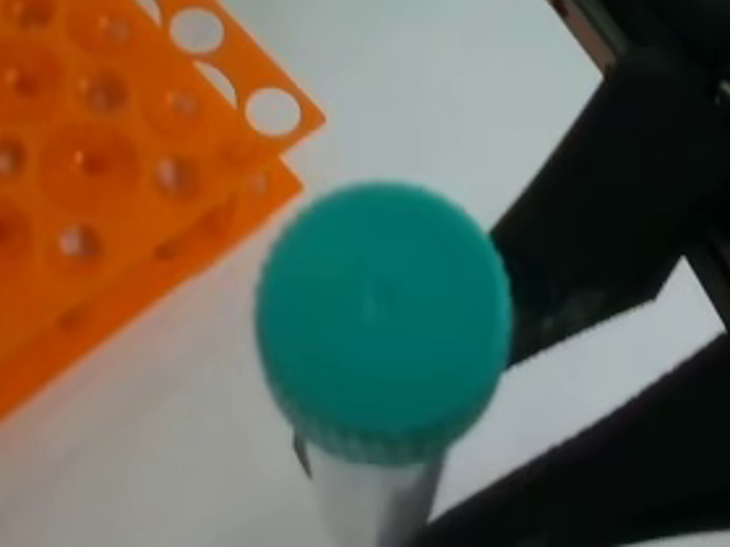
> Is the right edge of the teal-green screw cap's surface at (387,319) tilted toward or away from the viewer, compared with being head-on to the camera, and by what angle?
4° away from the viewer
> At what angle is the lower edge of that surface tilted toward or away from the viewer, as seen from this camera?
15° toward the viewer
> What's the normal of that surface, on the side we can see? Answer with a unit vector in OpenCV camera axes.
[0.06, -0.29, -0.96]
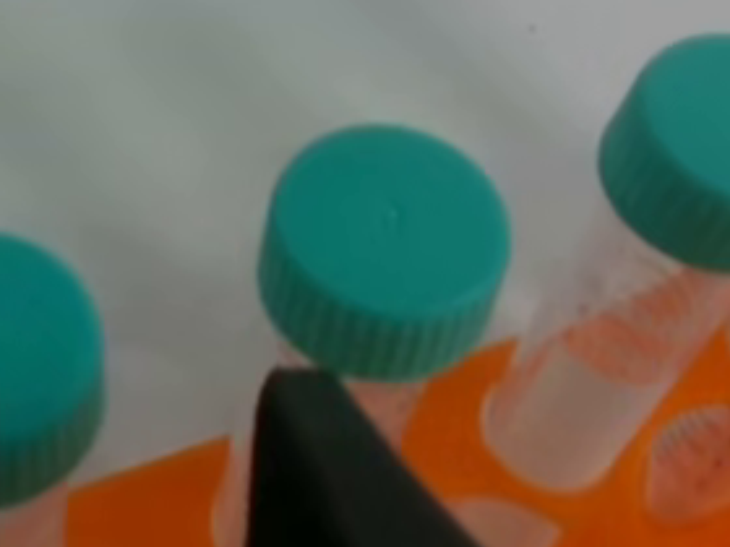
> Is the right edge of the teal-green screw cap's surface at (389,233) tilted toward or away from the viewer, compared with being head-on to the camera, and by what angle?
11° away from the viewer
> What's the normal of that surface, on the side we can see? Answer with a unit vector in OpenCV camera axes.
[0.15, -0.54, -0.83]
